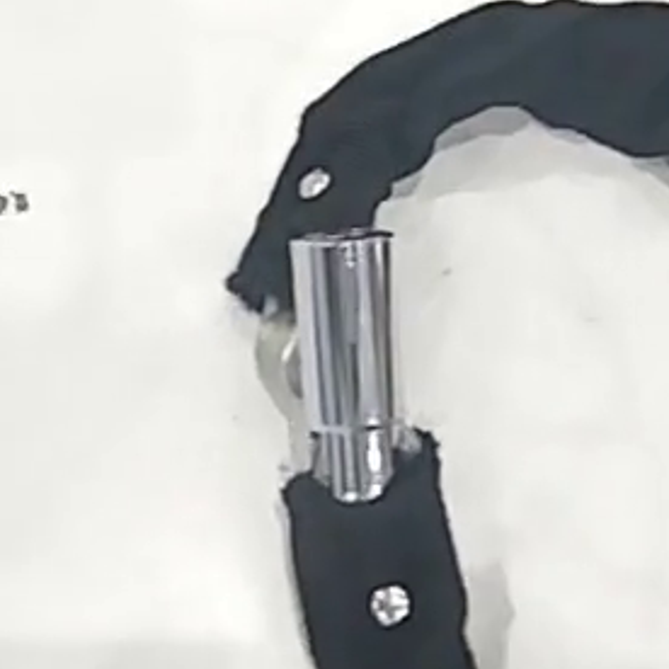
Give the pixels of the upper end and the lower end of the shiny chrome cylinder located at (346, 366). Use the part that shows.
(332, 233) and (361, 501)
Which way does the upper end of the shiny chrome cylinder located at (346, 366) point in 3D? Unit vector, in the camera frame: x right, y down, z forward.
x=-0.11, y=-0.99, z=-0.13
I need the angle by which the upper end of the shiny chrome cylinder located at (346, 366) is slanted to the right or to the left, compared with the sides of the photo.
Left by 6°.
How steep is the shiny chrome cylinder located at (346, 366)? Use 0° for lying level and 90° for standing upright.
25°.
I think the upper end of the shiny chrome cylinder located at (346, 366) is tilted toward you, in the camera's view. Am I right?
Yes.
